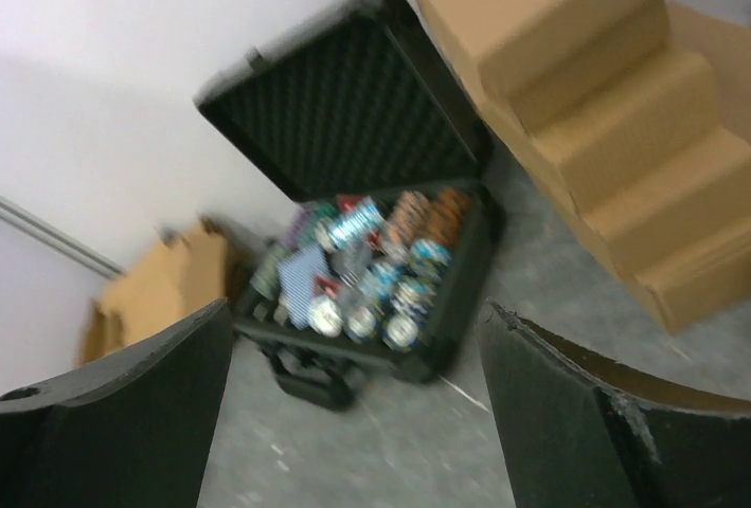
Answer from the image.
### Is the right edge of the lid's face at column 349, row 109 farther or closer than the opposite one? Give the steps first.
Normal (right, down, forward): (-0.41, 0.81, -0.41)
Result: closer

